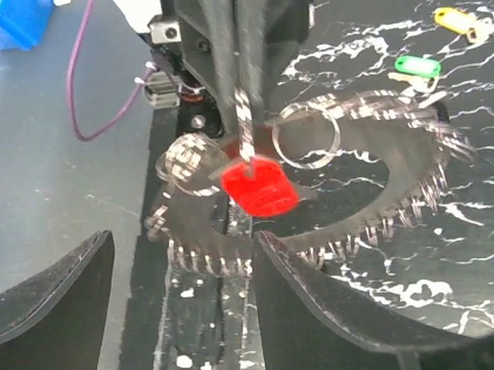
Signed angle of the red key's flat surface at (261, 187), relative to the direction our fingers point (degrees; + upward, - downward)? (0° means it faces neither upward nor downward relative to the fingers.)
-3
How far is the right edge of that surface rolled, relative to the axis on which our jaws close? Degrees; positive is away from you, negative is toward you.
0
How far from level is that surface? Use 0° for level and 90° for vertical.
77 degrees
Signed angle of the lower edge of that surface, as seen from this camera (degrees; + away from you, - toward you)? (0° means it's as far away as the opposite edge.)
54
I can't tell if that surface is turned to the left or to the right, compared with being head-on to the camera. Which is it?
to the right
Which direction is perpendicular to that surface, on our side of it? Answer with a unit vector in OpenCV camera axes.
(0.08, 0.80, -0.59)
